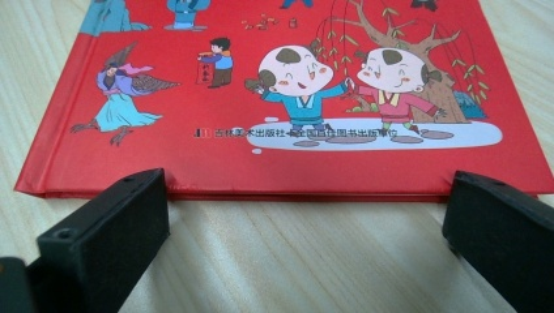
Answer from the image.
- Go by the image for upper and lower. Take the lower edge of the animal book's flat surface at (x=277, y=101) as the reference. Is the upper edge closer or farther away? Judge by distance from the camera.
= Farther away.
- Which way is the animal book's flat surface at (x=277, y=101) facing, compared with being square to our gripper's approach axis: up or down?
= Up.
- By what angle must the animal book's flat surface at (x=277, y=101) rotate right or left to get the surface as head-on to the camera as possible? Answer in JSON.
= {"turn": "right", "degrees": 1}
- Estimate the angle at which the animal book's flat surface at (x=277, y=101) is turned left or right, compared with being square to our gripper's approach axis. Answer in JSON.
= {"direction": "left", "degrees": 2}
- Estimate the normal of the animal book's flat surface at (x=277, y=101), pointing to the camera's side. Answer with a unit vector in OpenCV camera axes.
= (-0.01, -0.43, -0.90)
